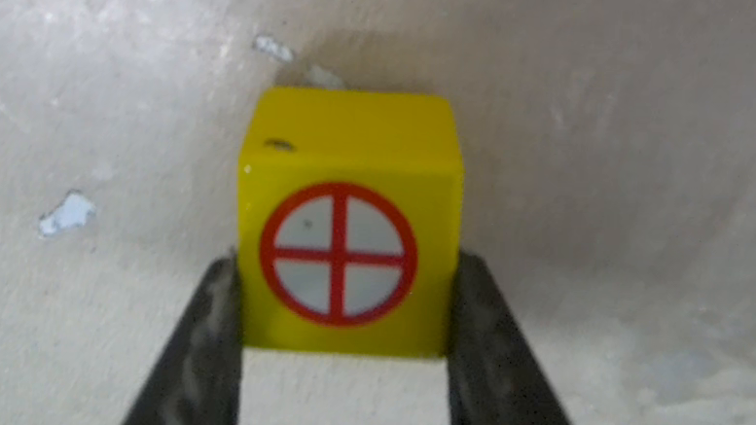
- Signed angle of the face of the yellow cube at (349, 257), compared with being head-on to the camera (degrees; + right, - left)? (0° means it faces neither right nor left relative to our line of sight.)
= -2
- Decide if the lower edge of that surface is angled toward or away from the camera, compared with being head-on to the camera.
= away from the camera
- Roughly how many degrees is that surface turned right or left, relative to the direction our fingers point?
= left by 3 deg
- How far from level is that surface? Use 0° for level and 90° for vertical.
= 5 deg
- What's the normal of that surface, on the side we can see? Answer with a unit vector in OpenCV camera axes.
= [0.01, 0.52, -0.85]
